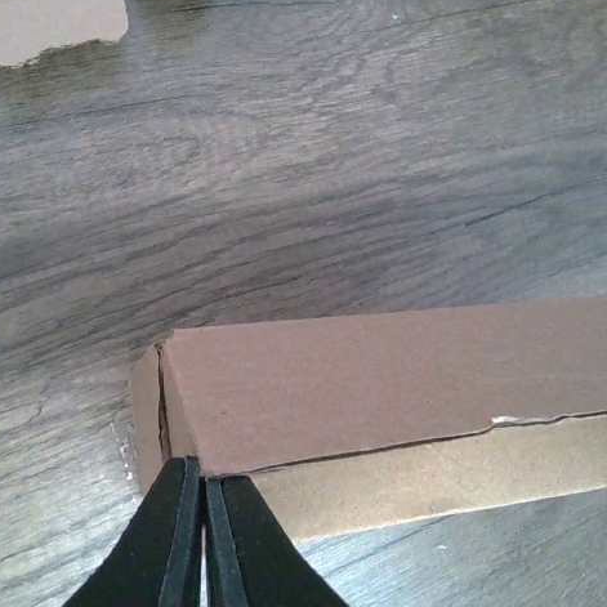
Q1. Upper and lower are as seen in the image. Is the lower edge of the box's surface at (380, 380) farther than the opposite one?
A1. nope

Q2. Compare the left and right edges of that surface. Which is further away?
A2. right

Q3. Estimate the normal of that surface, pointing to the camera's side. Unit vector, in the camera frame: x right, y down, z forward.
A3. (0.18, -0.86, -0.48)

